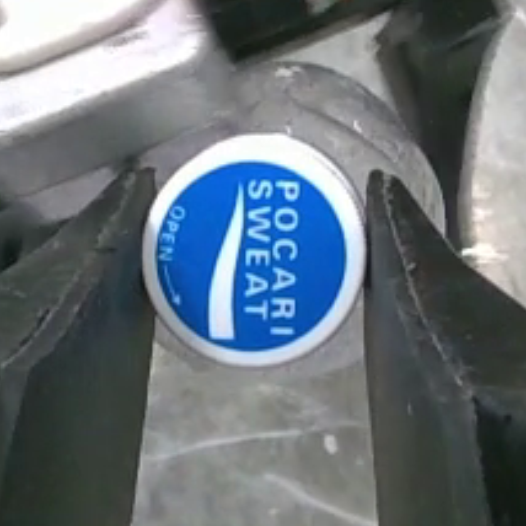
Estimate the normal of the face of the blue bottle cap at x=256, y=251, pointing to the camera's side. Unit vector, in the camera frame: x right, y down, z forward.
x=-0.07, y=0.11, z=-0.99
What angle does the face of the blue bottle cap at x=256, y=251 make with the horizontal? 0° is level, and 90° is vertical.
18 degrees.
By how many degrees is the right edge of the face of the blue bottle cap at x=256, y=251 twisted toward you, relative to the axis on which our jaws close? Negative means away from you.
1
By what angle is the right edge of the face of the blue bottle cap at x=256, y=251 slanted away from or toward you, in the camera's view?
4 degrees toward.
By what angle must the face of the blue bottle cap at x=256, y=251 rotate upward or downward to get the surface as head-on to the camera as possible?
Turn it 6 degrees up.
